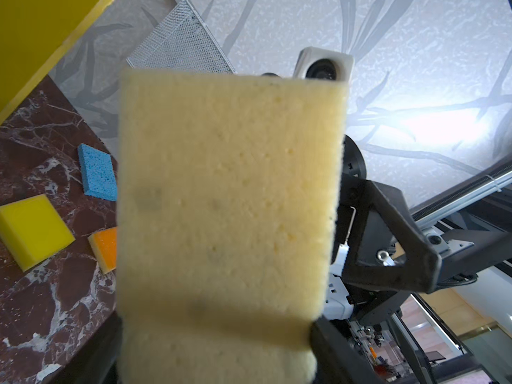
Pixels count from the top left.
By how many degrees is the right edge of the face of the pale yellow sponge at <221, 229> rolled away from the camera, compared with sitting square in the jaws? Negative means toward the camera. -4
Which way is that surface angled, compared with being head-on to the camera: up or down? Down
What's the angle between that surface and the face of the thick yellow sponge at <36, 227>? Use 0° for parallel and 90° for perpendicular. 80 degrees
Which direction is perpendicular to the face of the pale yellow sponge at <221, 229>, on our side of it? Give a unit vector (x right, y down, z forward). [0.12, 0.14, -0.98]
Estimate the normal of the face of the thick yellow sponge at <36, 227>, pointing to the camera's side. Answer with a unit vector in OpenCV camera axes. [0.83, -0.53, -0.15]
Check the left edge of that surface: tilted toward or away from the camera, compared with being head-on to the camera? Toward the camera
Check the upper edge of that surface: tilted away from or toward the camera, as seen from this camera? Away from the camera
